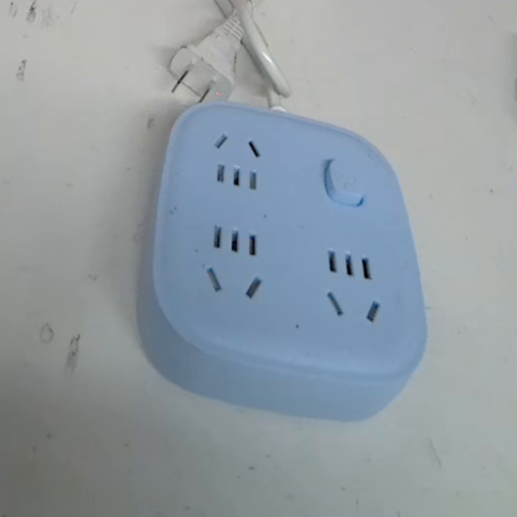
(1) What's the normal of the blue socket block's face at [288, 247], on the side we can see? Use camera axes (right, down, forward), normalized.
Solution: (0.29, -0.49, -0.82)
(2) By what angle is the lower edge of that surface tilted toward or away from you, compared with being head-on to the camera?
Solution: 32 degrees toward me
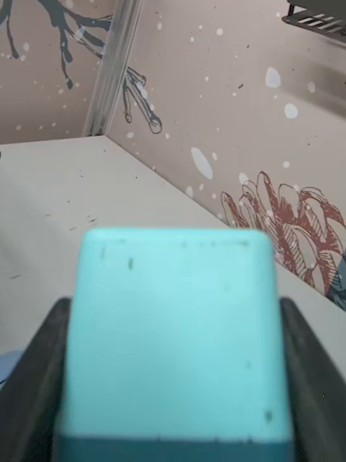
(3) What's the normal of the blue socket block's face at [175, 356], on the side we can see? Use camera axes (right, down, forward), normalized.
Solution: (-0.04, -0.23, -0.97)
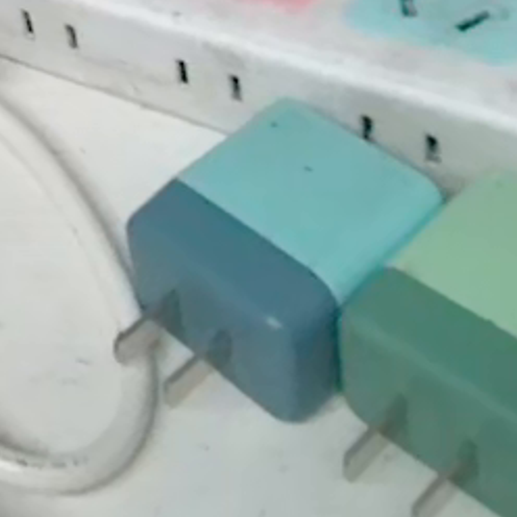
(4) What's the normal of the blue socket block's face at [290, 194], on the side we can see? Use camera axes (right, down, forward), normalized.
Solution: (-0.03, -0.68, -0.73)
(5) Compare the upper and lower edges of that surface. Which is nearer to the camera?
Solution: the lower edge
